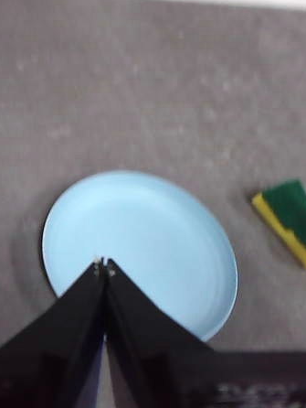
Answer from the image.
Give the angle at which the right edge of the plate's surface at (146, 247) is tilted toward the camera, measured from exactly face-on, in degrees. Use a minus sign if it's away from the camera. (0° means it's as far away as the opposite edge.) -21
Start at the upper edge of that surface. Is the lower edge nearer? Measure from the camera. yes
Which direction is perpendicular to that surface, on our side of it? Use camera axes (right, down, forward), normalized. (0.33, -0.57, -0.76)
